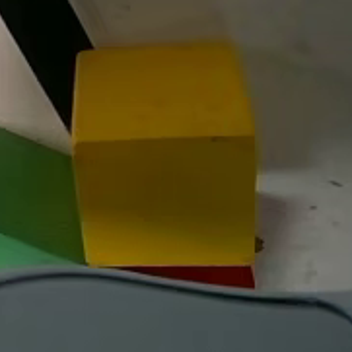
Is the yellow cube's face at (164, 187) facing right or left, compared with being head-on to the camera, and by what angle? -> 4 degrees right
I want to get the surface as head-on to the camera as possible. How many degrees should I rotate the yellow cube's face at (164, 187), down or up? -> turn it 34 degrees up
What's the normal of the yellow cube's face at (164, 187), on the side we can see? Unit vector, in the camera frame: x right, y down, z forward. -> (0.07, 0.54, -0.84)
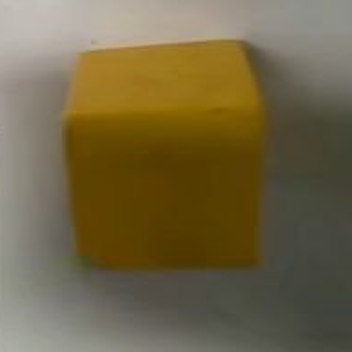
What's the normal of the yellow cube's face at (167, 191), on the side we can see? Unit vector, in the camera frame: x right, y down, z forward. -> (0.05, 0.48, -0.87)
